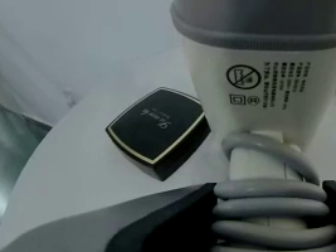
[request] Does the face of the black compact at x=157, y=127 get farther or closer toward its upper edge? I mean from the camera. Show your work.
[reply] Normal (right, down, forward): (-0.28, -0.64, -0.72)
Result: farther
